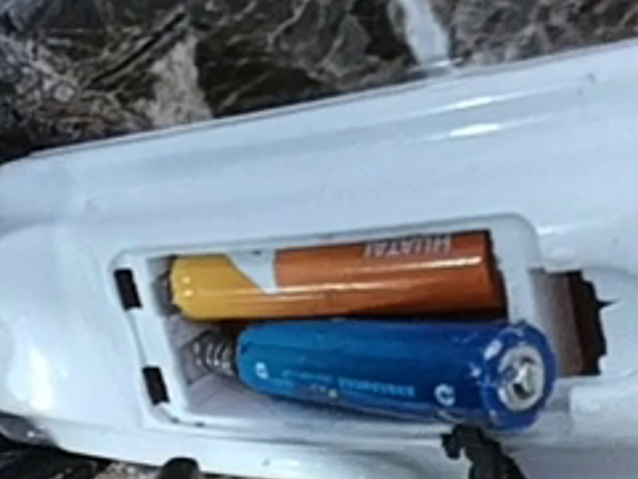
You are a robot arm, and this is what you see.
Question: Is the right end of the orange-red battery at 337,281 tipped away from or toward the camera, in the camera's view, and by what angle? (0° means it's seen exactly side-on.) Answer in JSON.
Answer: {"direction": "toward", "degrees": 32}

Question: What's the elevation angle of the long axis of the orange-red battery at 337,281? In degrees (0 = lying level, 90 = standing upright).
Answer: 0 degrees

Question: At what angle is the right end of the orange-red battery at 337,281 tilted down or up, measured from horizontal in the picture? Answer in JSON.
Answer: {"direction": "up", "degrees": 3}

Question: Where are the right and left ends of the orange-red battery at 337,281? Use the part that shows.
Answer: 502,269 and 173,288

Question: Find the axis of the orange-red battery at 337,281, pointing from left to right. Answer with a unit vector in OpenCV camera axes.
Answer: (0.84, -0.07, -0.53)

